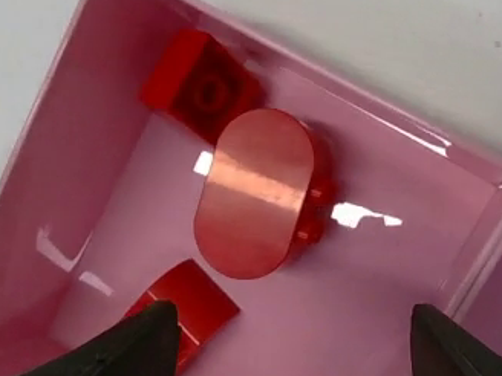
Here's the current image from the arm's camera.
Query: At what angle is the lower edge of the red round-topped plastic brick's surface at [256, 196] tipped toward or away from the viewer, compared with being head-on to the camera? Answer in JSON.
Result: {"direction": "none", "degrees": 0}
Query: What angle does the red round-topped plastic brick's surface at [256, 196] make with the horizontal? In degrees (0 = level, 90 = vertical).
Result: 1 degree
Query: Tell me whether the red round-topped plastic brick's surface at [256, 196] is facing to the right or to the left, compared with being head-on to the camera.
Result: left
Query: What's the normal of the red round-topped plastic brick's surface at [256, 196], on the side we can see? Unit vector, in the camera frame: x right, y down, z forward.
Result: [-0.31, -0.01, -0.95]
